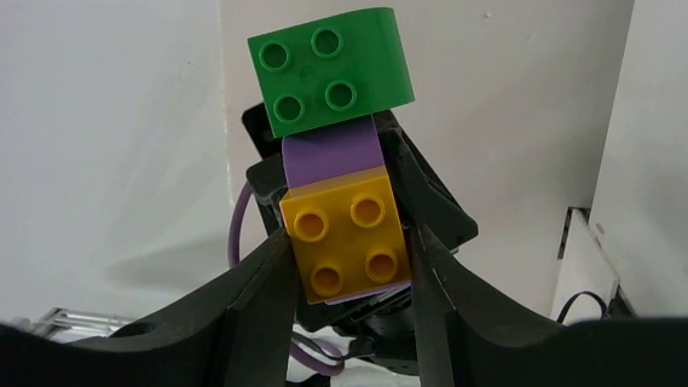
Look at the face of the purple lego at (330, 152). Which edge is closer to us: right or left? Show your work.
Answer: Normal (right, down, forward): x=-0.22, y=-0.27, z=-0.94
Result: the right edge
